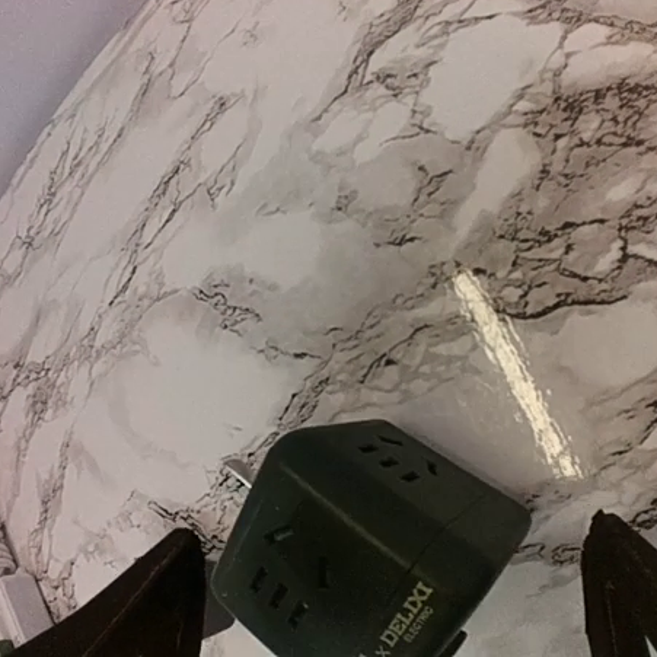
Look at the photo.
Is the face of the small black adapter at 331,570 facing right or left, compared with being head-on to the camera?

Left

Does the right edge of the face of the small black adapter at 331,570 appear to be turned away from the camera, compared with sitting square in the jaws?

No

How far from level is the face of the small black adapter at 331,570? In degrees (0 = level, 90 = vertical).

0 degrees

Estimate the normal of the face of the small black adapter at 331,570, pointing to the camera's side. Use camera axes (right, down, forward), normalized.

(-0.56, -0.11, -0.82)

